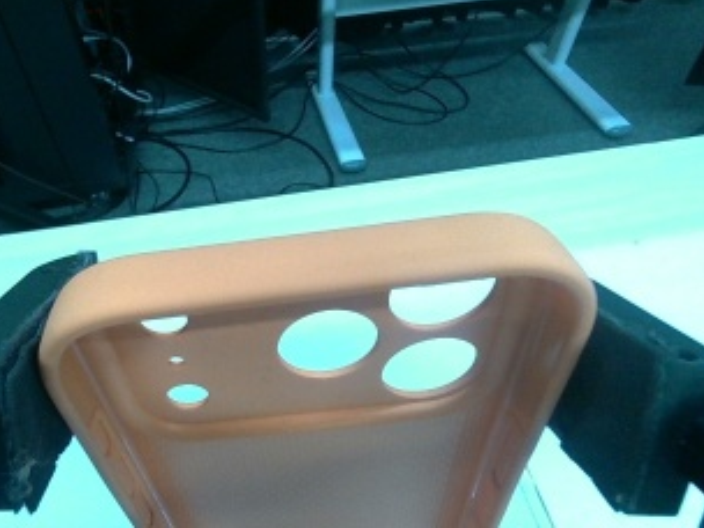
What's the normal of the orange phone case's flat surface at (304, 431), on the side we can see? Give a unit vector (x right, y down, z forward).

[0.18, 0.57, -0.80]

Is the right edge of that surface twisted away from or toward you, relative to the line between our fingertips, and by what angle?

2° away from me.

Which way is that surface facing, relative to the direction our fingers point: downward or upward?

Downward.

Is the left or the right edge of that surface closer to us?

The left edge.

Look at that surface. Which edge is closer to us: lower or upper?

The upper edge.

